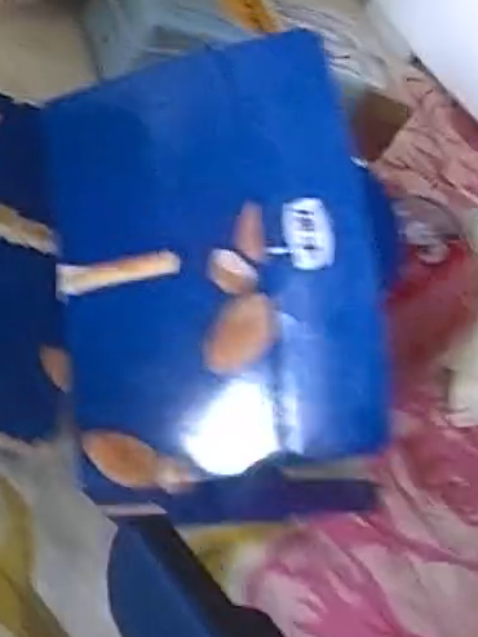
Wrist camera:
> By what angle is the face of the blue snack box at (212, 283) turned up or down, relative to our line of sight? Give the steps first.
Normal (right, down, forward): (-0.25, -0.06, -0.97)
Result: 6° up
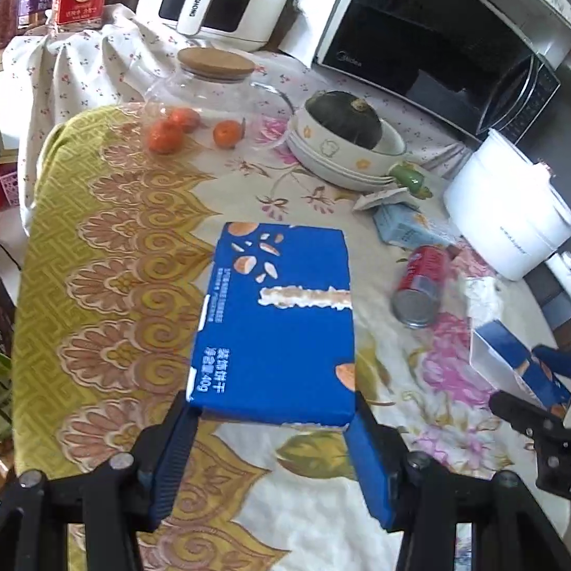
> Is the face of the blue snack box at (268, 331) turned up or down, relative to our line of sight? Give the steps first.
Normal (right, down, forward): (0.07, -0.62, -0.78)
Result: up
